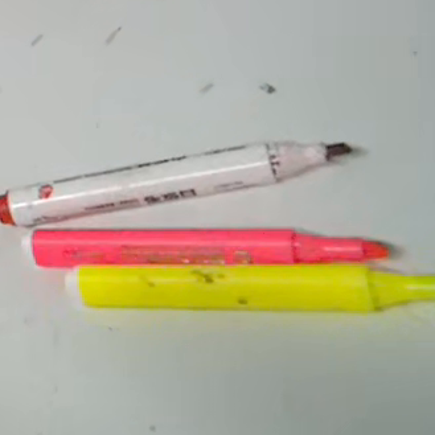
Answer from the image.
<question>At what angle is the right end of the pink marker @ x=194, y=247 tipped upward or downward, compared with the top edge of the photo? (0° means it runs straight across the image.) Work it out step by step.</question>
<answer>Ends: right x=389, y=248; left x=30, y=247
Result: 0 degrees</answer>
